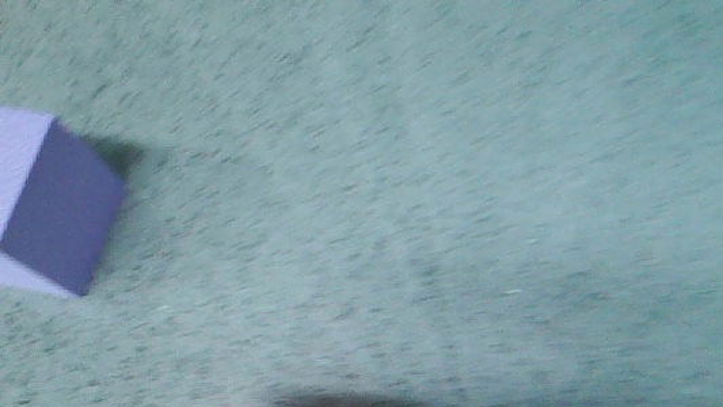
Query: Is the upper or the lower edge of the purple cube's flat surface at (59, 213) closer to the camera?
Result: The upper edge.
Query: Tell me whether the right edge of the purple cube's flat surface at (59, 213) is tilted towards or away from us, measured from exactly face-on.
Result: Away from us.
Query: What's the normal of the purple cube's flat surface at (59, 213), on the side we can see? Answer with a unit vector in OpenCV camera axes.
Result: (0.98, 0.11, -0.19)
